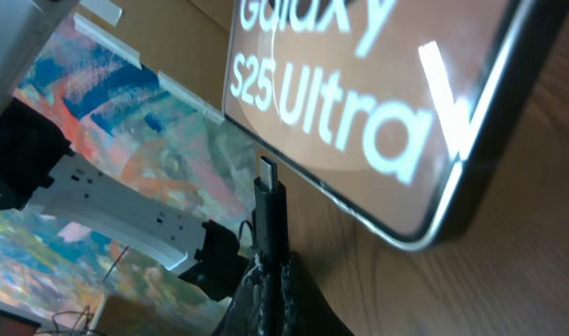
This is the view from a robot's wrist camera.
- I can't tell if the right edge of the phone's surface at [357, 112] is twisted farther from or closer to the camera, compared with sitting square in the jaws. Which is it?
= closer
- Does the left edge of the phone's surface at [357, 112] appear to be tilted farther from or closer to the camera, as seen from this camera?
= farther
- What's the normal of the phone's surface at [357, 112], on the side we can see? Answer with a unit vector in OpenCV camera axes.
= x=-0.85, y=-0.01, z=-0.53
